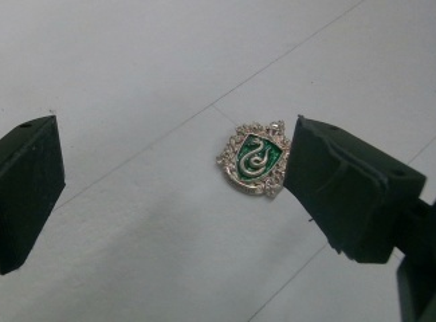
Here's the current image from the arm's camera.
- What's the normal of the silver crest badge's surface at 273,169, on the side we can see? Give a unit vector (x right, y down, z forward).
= (-0.06, -0.17, -0.98)
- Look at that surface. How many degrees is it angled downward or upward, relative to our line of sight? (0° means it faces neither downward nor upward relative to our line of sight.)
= 8 deg up
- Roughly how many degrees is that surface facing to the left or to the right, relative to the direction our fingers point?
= 17 deg left
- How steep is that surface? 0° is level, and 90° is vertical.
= 23 deg
